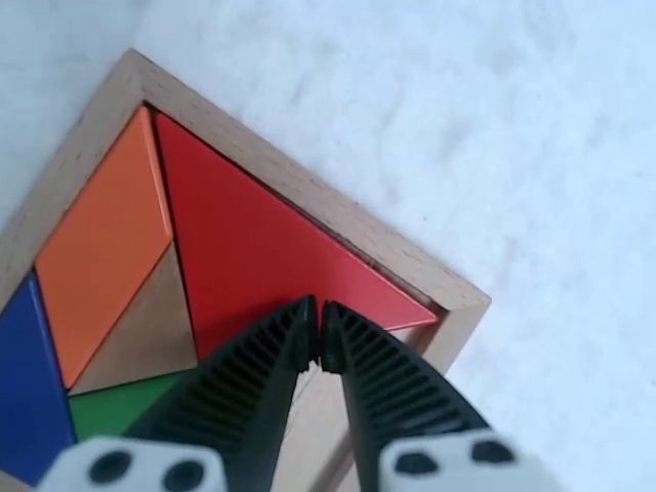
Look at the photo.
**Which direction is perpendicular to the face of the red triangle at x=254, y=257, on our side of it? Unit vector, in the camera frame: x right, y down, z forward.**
x=0.11, y=0.09, z=-0.99

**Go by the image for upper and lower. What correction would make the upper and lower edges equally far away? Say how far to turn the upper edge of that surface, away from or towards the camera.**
Turn it 7 degrees away from the camera.

